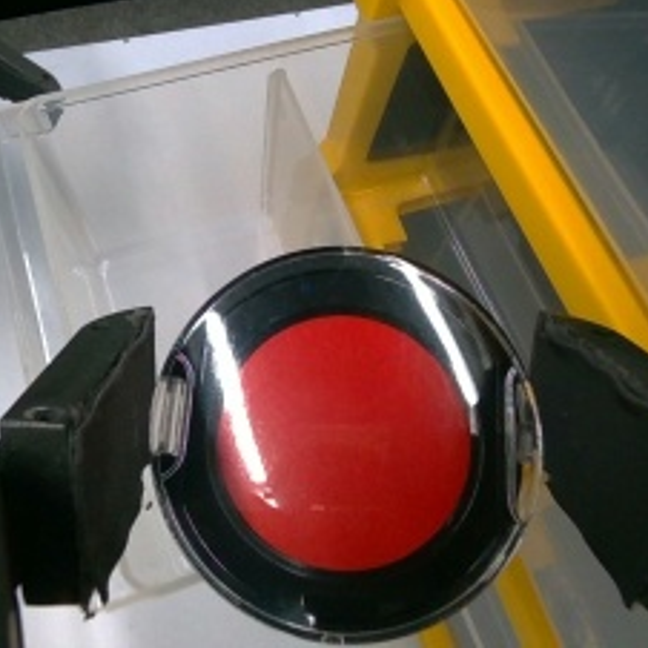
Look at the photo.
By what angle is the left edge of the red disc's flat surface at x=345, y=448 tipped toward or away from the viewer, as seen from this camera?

Toward by 4°.

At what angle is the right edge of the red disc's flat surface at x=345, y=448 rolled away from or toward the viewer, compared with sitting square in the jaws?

Toward by 2°.

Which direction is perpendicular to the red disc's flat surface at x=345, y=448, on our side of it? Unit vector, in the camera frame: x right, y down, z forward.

(0.04, -0.22, -0.97)

